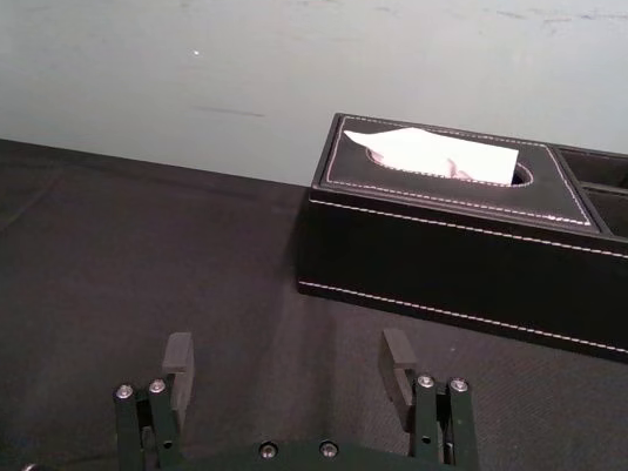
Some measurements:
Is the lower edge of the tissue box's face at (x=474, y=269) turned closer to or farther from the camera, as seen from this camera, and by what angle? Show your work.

Normal (right, down, forward): (-0.17, 0.60, -0.78)
Result: Farther by 41 deg

